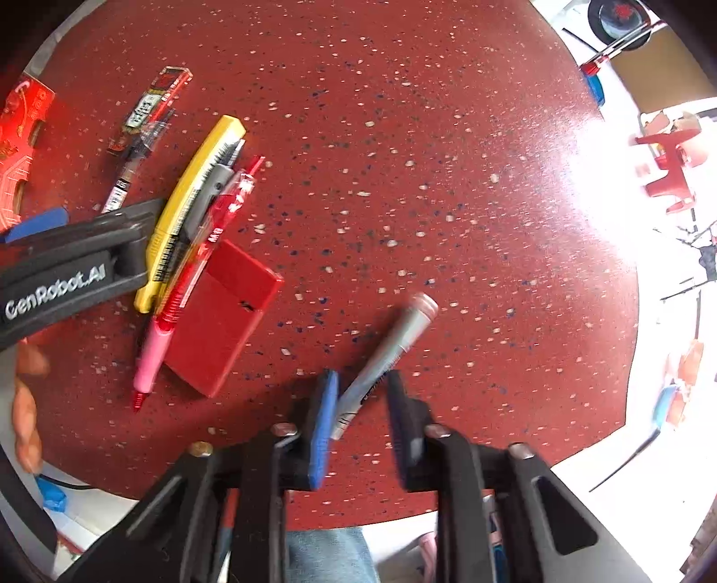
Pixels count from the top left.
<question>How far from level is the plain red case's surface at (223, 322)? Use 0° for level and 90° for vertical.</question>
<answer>1 degree</answer>
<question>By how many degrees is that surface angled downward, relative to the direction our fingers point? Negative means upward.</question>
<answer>-9</answer>
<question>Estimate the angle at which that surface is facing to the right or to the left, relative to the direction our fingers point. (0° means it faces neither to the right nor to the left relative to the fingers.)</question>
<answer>to the right by 6 degrees</answer>
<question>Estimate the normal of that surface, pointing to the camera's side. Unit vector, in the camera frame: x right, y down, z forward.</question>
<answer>(0.09, 0.05, -1.00)</answer>
